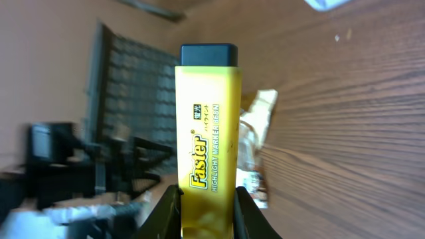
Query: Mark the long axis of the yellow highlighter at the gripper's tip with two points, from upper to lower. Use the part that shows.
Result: (209,43) and (207,238)
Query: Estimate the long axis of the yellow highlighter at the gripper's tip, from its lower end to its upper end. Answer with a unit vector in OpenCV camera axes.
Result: x=0.01, y=-0.98, z=-0.18
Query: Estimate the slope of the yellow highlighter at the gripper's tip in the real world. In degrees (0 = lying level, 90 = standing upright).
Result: 10 degrees
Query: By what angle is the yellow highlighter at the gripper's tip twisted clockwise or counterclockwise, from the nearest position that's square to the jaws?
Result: 0 degrees
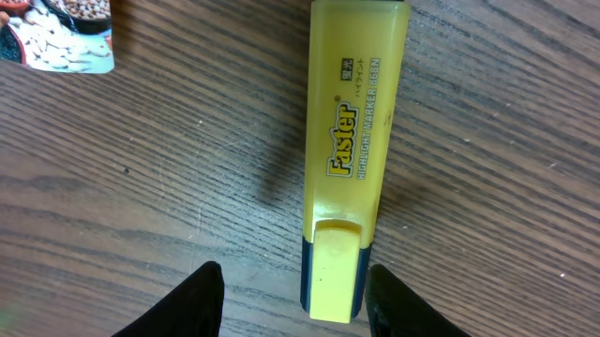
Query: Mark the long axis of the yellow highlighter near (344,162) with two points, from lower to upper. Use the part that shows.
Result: (327,321) and (361,0)
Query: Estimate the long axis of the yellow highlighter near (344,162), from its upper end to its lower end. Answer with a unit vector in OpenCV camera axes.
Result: x=-0.05, y=0.93, z=0.36
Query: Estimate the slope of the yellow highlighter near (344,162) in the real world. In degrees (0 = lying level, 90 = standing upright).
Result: 1 degree
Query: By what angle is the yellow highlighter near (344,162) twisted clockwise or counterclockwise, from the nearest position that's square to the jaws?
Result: clockwise by 2 degrees
